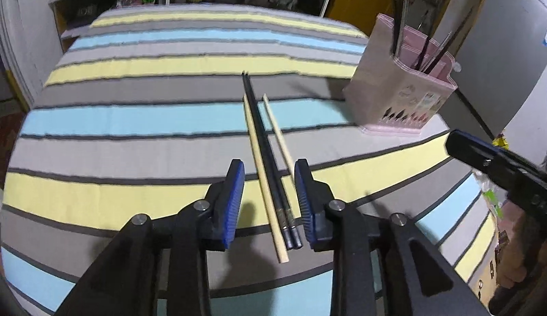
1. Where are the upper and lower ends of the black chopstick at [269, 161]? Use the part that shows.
[245, 72] and [295, 249]
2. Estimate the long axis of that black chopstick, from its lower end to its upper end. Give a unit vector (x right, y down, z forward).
x=-0.25, y=-0.85, z=0.45
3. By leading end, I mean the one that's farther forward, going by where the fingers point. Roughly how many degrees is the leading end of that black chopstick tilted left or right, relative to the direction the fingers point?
17° left
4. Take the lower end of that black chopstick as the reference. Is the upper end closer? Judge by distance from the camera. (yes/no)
no
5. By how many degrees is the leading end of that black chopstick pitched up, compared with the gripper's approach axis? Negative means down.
33
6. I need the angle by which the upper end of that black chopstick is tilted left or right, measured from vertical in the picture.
16° left
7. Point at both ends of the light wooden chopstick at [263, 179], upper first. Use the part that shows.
[244, 95] and [284, 262]
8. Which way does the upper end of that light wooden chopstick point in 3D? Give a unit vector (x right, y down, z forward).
x=-0.23, y=-0.86, z=0.46
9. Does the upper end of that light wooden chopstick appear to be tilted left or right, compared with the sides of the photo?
left
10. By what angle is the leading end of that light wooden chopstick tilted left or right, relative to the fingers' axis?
15° left
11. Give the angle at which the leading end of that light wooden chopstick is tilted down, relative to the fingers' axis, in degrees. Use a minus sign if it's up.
-33
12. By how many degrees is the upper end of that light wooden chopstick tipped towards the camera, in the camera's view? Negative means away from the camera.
-27
